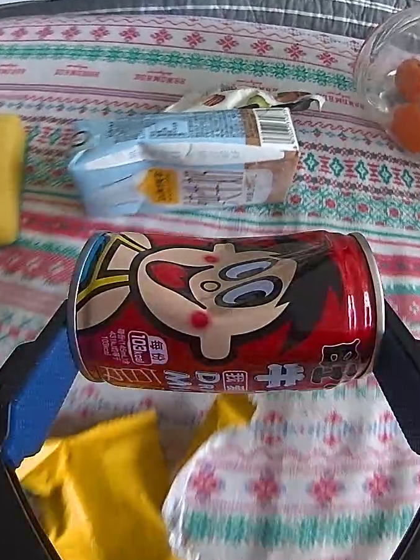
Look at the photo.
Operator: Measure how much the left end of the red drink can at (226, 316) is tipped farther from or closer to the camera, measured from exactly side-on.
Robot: Farther by 1°.
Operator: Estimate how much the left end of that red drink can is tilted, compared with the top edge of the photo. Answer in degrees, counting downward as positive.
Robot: 1
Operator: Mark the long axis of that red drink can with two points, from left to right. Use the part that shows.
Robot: (67, 311) and (385, 306)
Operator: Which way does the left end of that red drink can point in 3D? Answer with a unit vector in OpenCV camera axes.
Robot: x=-1.00, y=0.01, z=0.05
